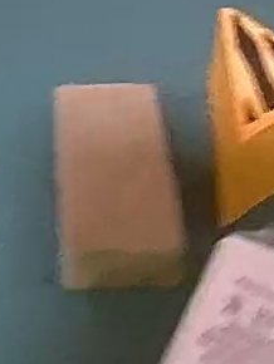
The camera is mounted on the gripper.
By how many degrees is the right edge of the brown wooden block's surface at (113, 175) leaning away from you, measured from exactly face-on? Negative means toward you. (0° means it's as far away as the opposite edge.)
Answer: 4
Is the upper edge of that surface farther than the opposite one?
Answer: yes
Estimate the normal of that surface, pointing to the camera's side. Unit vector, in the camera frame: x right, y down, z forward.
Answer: [0.07, -0.72, -0.69]
